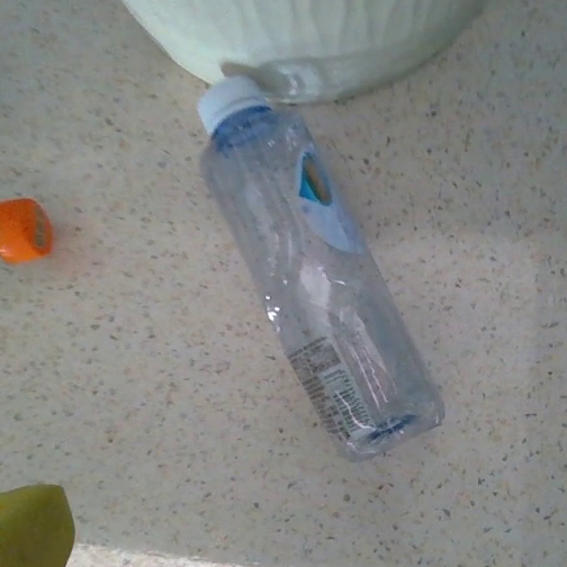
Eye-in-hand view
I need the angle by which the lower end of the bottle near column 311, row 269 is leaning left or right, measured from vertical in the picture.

26 deg right

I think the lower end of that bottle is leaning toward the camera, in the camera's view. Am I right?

Yes

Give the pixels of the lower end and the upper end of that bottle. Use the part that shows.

column 397, row 444 and column 219, row 82

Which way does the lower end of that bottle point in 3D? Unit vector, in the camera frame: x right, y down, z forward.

(0.42, 0.87, -0.25)

